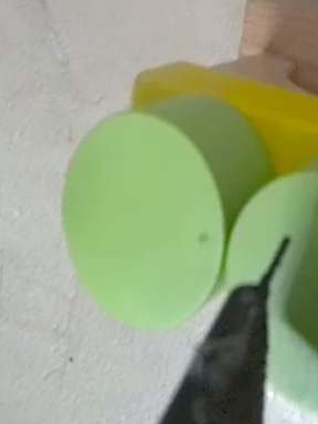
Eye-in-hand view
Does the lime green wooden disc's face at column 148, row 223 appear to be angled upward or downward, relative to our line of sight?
down
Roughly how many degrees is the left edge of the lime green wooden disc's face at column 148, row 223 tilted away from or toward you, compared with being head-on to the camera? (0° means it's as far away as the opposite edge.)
39 degrees away
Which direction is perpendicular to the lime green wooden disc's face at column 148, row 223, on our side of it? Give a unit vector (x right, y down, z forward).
(-0.60, 0.26, -0.76)
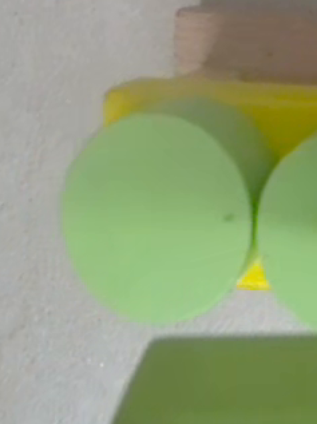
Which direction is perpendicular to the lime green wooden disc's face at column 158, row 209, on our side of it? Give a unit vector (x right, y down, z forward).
(-0.40, 0.25, -0.88)
